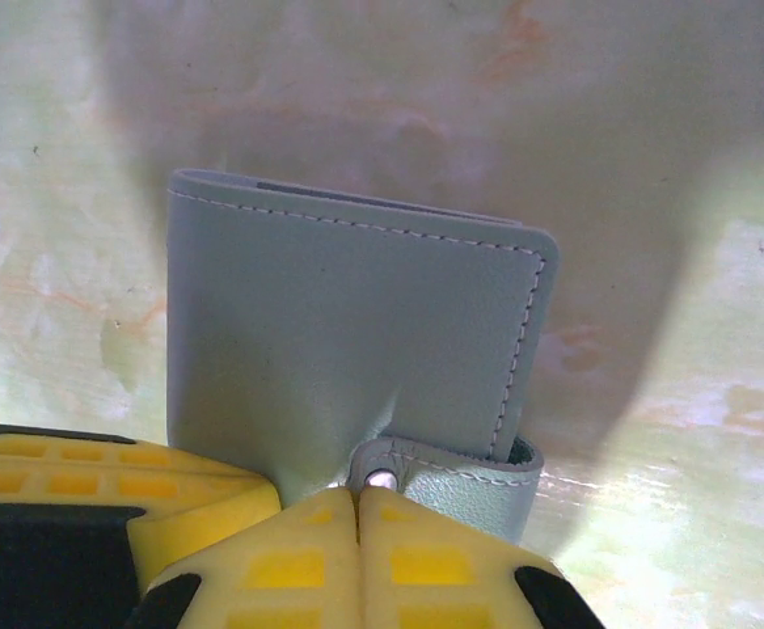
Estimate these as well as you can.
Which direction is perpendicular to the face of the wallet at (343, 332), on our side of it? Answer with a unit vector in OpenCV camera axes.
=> [-0.27, 0.24, -0.93]
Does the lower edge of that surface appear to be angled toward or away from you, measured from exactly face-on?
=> away from me
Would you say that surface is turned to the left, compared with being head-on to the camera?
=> yes
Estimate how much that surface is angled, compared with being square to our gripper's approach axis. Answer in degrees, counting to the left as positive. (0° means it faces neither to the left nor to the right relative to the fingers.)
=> 19
